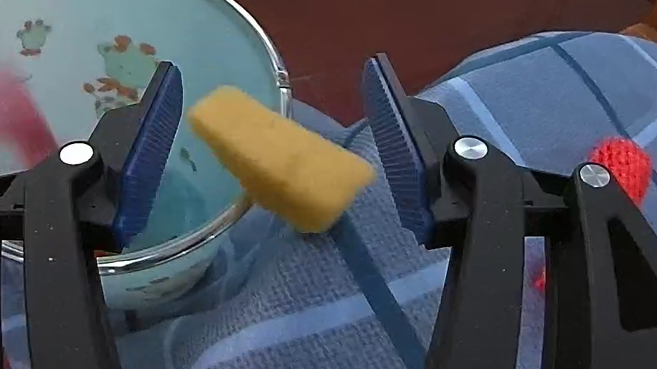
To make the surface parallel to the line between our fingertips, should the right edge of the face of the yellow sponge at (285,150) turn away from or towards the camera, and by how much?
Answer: Turn it away from the camera by 1°
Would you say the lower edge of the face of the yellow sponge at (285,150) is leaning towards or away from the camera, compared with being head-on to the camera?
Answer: Towards
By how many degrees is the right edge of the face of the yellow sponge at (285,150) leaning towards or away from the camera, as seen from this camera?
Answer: Away by 1°
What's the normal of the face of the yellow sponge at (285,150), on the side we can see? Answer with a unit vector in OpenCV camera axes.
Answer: [0.08, -0.52, -0.85]
